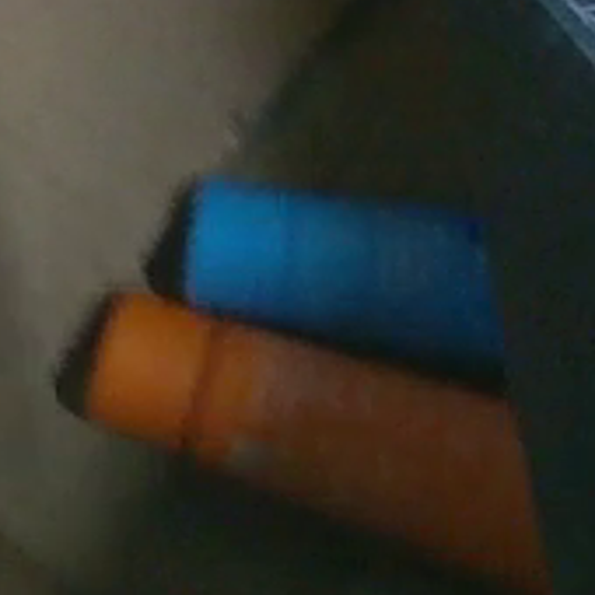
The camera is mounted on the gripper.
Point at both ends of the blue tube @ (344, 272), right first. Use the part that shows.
(510, 308) and (183, 237)
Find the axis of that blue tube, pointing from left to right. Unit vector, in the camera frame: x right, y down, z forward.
[0.98, 0.19, 0.03]
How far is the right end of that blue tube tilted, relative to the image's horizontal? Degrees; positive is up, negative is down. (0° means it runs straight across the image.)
-12
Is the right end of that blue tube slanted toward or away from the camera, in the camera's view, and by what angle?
away by 4 deg
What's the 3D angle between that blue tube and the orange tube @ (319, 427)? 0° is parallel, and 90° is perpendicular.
7 deg
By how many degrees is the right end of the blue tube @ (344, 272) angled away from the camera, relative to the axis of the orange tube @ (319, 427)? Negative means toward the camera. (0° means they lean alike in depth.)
2
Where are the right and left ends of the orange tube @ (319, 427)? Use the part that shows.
(561, 514) and (94, 345)
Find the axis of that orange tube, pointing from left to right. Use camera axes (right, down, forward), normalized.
[0.95, 0.30, 0.01]
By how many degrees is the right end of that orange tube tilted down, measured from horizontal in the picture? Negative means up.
20
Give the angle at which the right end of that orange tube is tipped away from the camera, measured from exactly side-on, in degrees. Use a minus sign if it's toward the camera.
3
